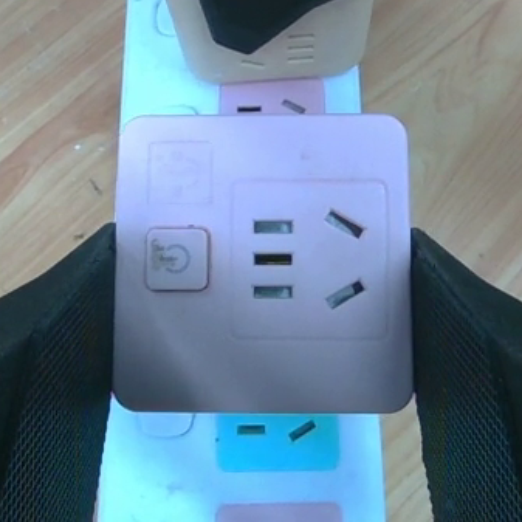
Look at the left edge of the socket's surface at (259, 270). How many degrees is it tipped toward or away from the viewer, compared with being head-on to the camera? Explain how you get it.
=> Normal (right, down, forward): (-0.01, -0.12, -0.99)
Result: 0 degrees
